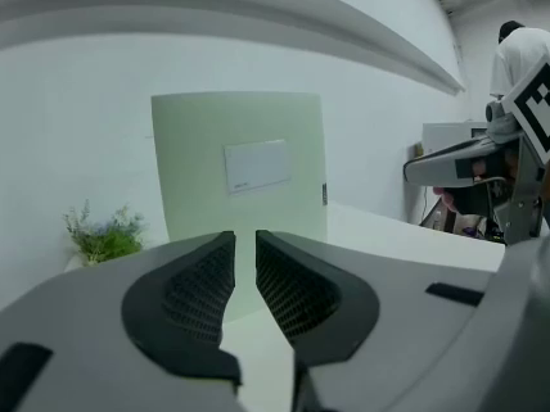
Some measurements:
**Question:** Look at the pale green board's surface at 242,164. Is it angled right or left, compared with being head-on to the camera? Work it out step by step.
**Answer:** Normal (right, down, forward): [0.54, 0.28, -0.79]
Result: right

